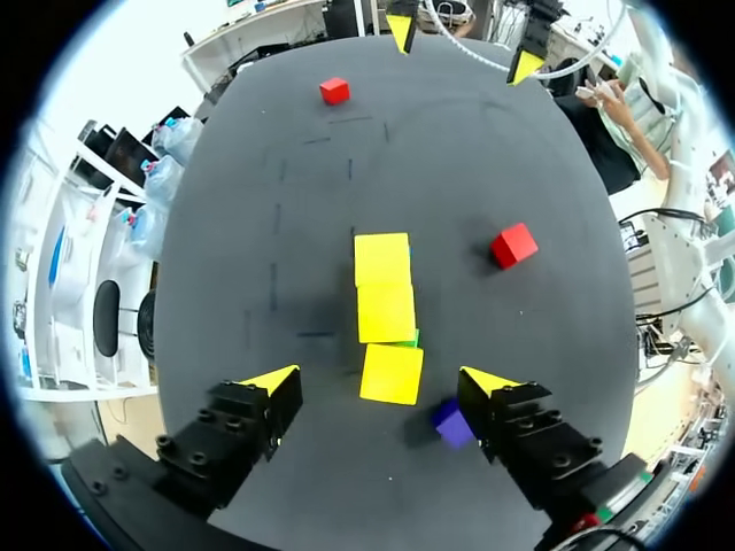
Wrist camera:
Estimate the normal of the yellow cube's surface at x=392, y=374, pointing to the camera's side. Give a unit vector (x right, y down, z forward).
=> [-0.09, -0.20, -0.98]
